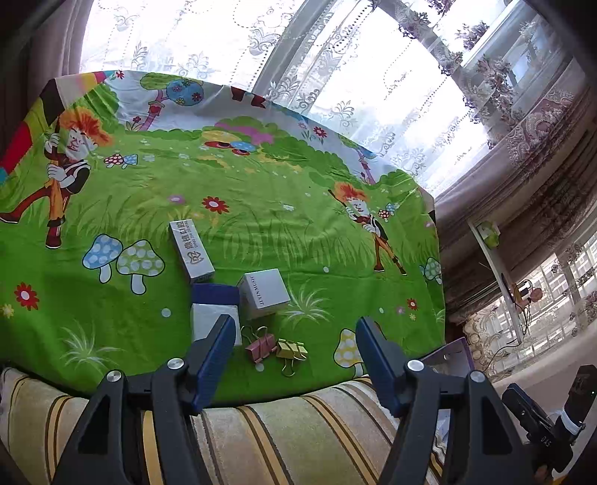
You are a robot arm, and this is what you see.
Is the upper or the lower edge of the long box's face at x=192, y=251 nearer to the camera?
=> The lower edge.
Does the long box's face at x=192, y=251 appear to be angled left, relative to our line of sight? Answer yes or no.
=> No.
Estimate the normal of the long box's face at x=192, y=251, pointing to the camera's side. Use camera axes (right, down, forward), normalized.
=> [0.49, -0.57, -0.66]
